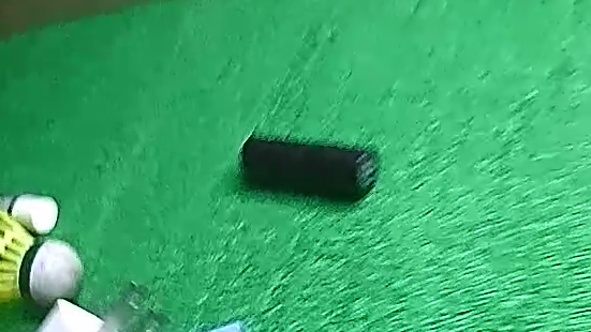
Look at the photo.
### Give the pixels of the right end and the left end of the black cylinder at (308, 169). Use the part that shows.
(375, 180) and (240, 159)

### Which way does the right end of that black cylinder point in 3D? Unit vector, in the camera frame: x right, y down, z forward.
(0.81, 0.13, -0.57)

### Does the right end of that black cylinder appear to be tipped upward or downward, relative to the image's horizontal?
Down

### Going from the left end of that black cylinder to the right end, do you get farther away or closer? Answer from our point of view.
Closer

